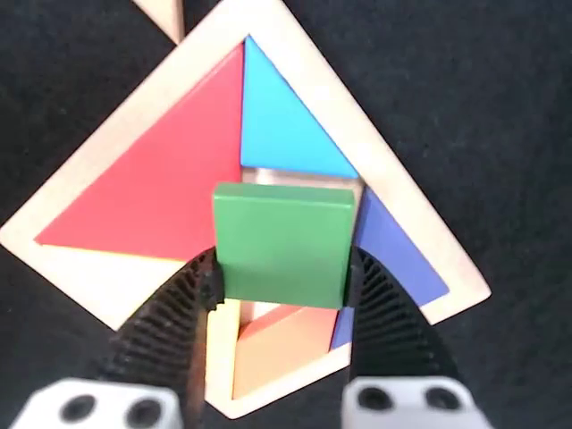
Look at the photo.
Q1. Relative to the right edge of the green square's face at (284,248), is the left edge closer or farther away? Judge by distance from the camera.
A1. farther away

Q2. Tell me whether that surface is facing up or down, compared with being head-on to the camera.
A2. down

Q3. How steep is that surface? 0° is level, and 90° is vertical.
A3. 7 degrees

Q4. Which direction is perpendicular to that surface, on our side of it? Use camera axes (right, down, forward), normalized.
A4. x=-0.11, y=0.52, z=-0.85

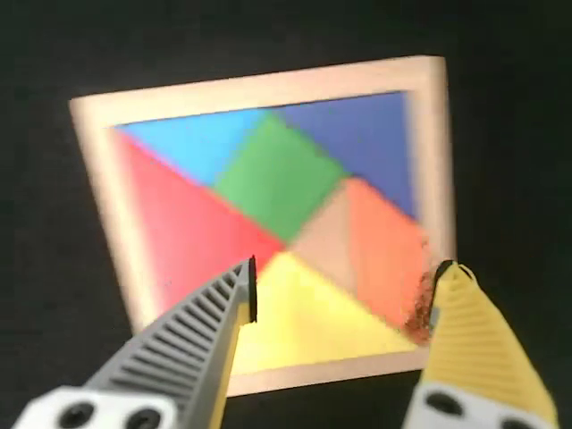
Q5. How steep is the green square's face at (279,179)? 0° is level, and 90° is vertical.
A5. 1 degree

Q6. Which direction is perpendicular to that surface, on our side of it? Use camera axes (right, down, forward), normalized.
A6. x=0.09, y=0.26, z=-0.96

